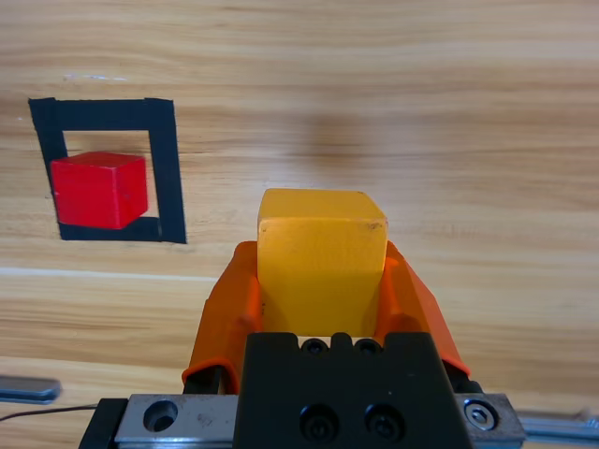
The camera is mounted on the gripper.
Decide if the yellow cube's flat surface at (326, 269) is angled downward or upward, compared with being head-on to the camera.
Downward.
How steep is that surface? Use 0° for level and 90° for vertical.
7 degrees.
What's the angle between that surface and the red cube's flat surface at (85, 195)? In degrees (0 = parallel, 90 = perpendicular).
7 degrees.
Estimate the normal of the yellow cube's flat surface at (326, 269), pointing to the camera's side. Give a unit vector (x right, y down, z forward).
x=0.03, y=0.31, z=-0.95
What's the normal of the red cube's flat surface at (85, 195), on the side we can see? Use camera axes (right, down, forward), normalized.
x=-0.10, y=0.33, z=-0.94
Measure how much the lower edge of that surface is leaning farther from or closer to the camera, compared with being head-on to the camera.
19 degrees farther from the camera.
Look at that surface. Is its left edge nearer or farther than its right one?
Farther.
